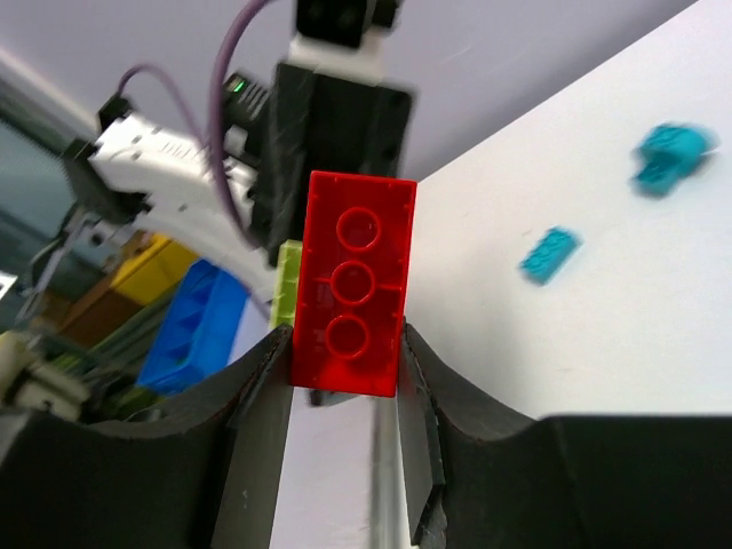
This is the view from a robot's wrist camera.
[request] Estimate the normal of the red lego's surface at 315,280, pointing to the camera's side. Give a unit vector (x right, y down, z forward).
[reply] [-0.02, -0.01, -1.00]
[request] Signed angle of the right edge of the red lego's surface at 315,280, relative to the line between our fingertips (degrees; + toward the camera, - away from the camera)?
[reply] 1
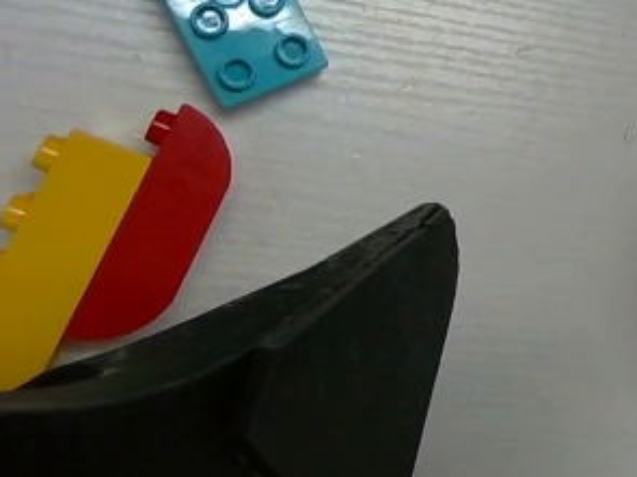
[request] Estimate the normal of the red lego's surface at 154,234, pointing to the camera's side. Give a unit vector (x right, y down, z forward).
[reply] [0.10, 0.06, -0.99]
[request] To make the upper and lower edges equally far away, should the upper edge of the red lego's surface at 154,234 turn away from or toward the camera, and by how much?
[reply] Turn it 3 deg away from the camera.
